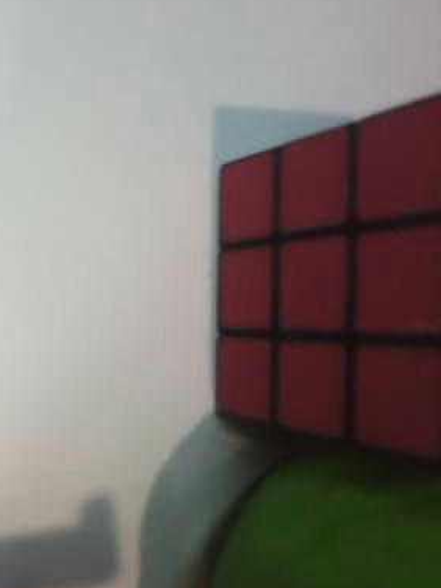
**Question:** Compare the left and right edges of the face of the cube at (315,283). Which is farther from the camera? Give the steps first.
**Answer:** Normal (right, down, forward): [-0.81, -0.05, -0.58]
Result: left

